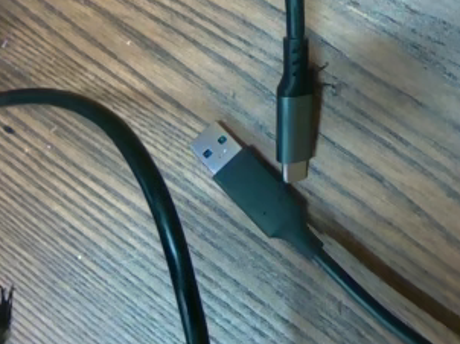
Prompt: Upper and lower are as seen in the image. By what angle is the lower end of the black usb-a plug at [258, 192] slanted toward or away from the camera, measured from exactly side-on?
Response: Toward by 3 deg

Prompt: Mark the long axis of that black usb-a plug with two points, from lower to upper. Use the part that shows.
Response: [317, 253] and [201, 133]

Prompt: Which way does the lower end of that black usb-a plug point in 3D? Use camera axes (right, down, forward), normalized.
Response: [0.69, 0.72, -0.12]

